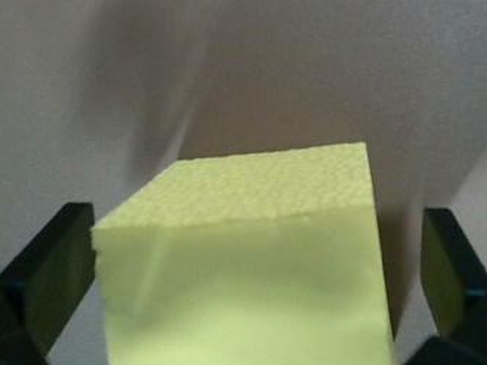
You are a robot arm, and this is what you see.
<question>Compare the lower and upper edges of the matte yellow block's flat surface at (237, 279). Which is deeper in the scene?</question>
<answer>Lower</answer>
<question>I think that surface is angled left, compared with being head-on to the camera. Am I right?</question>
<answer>Yes</answer>
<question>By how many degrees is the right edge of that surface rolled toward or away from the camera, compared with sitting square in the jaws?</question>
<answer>4 deg toward</answer>
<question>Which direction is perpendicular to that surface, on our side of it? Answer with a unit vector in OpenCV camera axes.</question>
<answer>x=-0.15, y=0.26, z=-0.95</answer>
